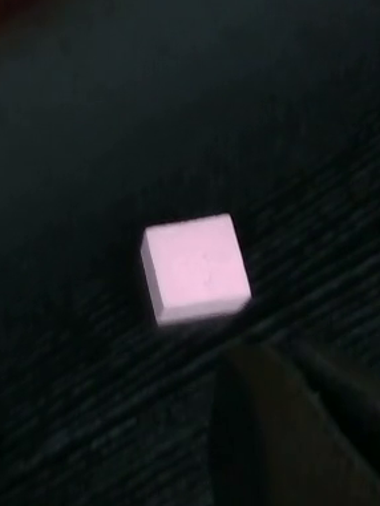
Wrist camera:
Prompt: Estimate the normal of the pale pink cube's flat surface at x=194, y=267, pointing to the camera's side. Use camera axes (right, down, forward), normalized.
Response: [0.08, -0.15, -0.98]

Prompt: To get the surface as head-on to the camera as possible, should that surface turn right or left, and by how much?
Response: turn it left by 5 degrees

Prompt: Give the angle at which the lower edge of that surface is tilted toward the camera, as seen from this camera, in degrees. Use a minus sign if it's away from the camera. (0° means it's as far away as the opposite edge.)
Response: 8

